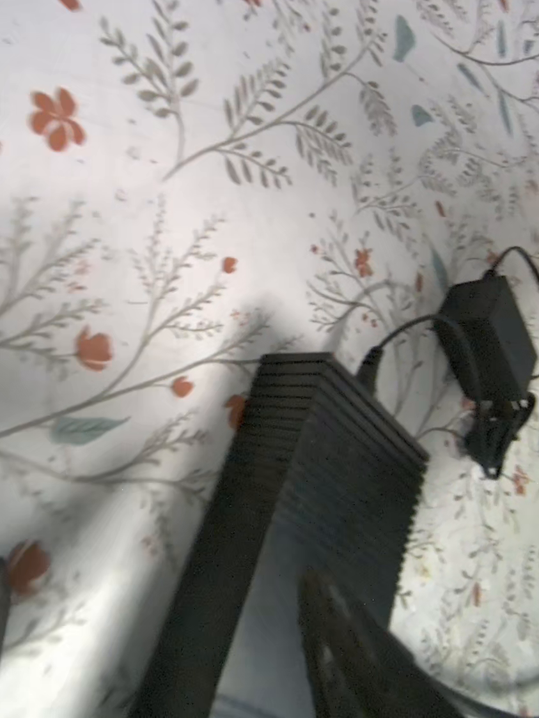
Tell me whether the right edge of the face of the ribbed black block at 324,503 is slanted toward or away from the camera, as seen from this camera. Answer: Away.
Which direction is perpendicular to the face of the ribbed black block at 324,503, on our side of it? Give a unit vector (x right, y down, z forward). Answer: x=0.72, y=-0.06, z=-0.69
